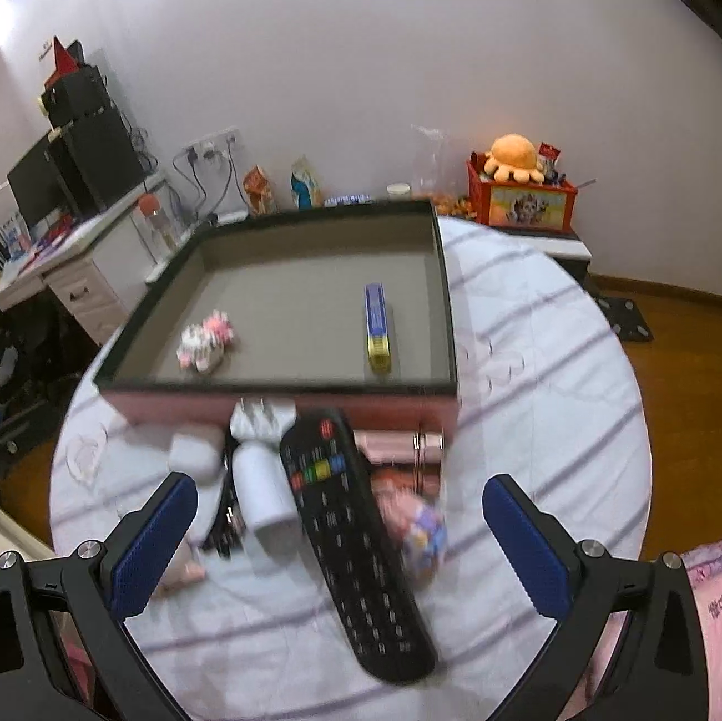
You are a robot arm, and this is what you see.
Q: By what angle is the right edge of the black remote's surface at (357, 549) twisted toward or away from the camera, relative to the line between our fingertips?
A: 34 deg toward
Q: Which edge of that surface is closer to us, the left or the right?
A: Right
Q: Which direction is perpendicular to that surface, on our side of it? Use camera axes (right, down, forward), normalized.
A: x=-0.50, y=-0.18, z=-0.85
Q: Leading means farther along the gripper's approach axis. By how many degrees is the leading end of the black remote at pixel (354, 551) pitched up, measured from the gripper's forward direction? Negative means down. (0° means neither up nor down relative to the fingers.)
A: 53
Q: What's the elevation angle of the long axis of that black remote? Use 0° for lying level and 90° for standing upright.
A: 17 deg
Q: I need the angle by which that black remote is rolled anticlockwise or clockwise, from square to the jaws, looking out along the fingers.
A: 23 deg anticlockwise
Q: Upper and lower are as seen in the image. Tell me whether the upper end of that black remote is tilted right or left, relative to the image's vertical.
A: Left
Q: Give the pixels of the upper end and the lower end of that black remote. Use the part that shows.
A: (307, 412) and (406, 684)
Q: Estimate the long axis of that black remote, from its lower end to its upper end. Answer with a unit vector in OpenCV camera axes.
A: x=-0.35, y=-0.85, z=0.39
